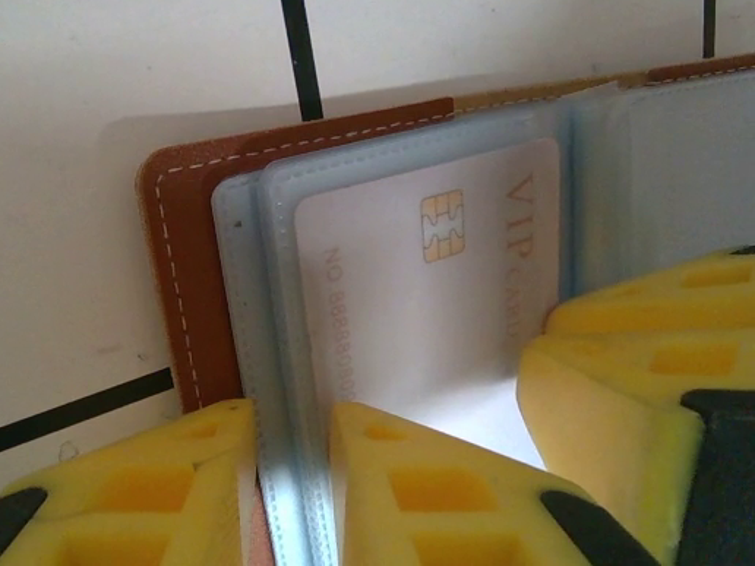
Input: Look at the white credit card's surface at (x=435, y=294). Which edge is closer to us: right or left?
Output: the left edge
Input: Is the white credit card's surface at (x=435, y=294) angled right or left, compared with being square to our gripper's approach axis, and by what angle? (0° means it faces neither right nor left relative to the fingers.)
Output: 25 deg right
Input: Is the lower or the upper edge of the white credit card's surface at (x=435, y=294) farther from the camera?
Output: the lower edge
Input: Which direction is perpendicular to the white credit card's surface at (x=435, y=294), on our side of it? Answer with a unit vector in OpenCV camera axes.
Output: (0.55, 0.28, -0.79)
